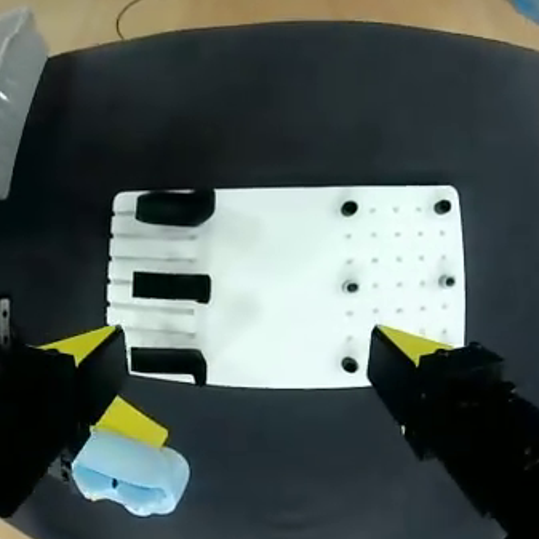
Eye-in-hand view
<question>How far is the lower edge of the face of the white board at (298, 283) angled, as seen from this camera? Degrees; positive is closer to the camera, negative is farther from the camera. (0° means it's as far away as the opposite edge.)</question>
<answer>0</answer>
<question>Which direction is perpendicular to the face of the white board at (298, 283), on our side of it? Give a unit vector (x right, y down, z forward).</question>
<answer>x=-0.07, y=-0.05, z=-1.00</answer>
